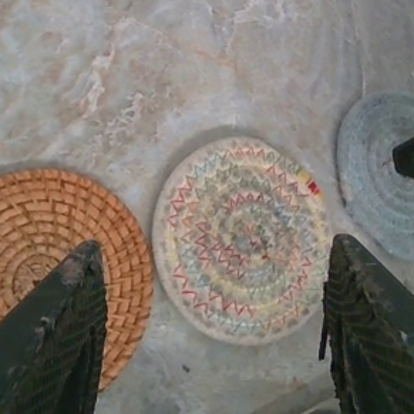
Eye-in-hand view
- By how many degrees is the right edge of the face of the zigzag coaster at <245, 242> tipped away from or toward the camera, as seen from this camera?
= 27 degrees away from the camera
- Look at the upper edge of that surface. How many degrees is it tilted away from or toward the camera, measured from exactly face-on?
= 3 degrees away from the camera
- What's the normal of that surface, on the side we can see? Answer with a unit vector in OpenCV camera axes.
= [0.39, -0.10, -0.92]
